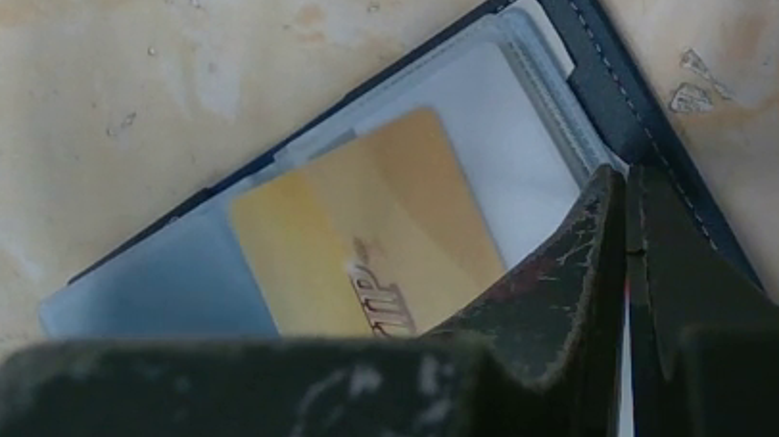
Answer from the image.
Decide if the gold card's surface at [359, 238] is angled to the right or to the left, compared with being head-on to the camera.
left

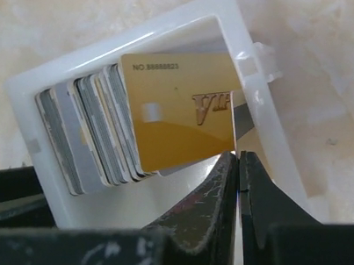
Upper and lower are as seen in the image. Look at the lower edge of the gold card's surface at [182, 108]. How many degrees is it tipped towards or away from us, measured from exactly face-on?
towards by 5 degrees

